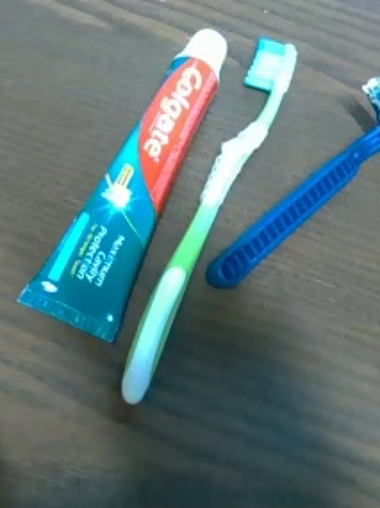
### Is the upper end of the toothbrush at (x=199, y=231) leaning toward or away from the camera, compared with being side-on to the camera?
Away.

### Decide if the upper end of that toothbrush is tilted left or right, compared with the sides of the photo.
Right.

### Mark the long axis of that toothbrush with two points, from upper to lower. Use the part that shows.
(x=294, y=46) and (x=115, y=396)

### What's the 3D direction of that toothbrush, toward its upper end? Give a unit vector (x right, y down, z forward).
x=0.37, y=-0.73, z=0.58

